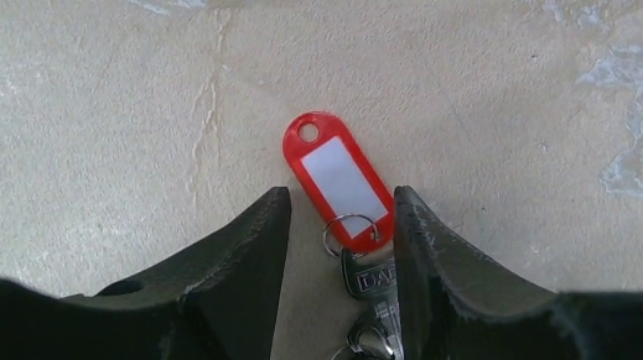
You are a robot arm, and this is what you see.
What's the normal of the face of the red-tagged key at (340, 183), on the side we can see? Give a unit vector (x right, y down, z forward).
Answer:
(0.07, -0.02, -1.00)
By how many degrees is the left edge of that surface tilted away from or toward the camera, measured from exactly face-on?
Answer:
6° toward the camera
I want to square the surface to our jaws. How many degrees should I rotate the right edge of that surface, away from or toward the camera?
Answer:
turn it 9° toward the camera
